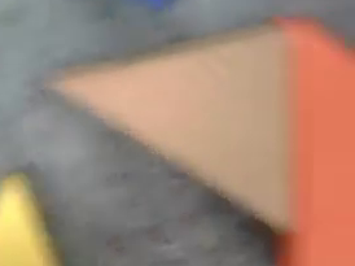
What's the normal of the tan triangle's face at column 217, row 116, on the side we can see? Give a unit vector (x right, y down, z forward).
x=0.29, y=0.27, z=-0.92
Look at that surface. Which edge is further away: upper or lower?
lower
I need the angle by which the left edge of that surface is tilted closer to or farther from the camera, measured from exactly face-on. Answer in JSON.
{"direction": "closer", "degrees": 21}
